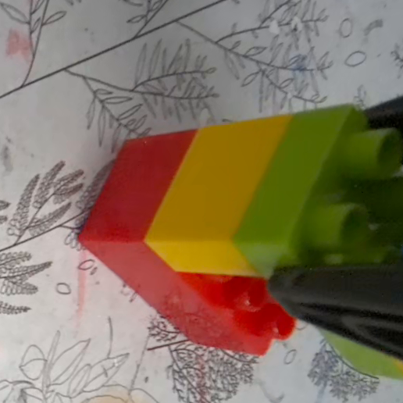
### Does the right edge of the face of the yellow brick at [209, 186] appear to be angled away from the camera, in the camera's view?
no

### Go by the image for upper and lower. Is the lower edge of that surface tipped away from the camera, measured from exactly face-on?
no

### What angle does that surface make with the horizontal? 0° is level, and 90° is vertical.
87 deg

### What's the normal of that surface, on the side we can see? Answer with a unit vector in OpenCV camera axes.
x=-0.40, y=-0.52, z=-0.75

